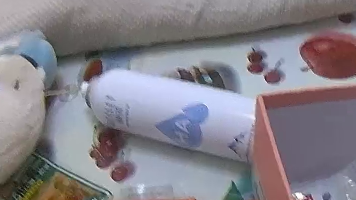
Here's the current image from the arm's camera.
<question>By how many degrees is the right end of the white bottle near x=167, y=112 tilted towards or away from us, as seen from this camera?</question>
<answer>23 deg towards us.</answer>
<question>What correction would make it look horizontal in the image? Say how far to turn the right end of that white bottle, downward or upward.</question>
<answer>Turn it 15 deg upward.</answer>
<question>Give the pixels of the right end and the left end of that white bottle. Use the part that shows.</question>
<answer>x=255, y=136 and x=82, y=89</answer>
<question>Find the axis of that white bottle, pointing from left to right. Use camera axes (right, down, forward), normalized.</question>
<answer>(0.90, 0.24, -0.36)</answer>
